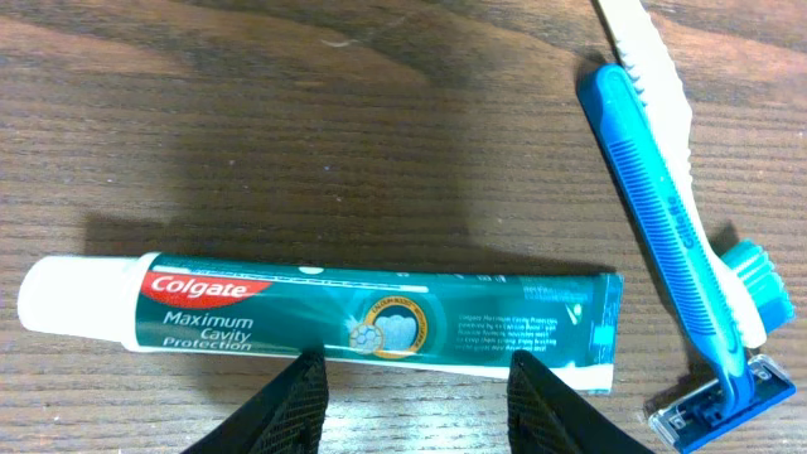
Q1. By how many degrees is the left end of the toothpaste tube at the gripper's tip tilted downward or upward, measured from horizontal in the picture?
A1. Upward by 4°.

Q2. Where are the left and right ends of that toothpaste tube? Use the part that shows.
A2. x=19, y=295 and x=625, y=334

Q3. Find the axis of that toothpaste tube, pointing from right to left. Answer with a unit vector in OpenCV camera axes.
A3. x=-0.99, y=-0.09, z=-0.09

